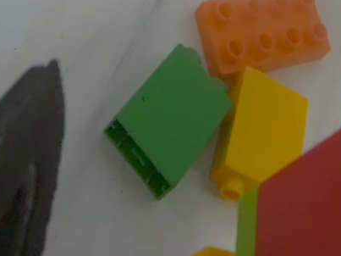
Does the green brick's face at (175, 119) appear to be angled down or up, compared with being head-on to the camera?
Up
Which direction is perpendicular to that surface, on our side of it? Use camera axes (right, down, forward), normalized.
[0.38, -0.30, -0.88]
